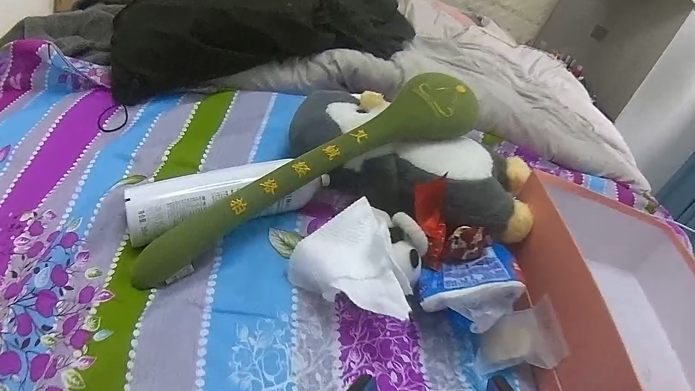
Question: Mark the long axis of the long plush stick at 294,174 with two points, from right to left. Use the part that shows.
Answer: 472,90 and 130,281

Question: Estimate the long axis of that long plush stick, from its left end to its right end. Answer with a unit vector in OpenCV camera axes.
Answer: x=0.79, y=-0.46, z=0.40

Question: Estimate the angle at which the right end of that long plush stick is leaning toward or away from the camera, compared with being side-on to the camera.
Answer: Away by 23°.

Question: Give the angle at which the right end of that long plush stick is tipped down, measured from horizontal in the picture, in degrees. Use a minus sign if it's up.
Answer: -29

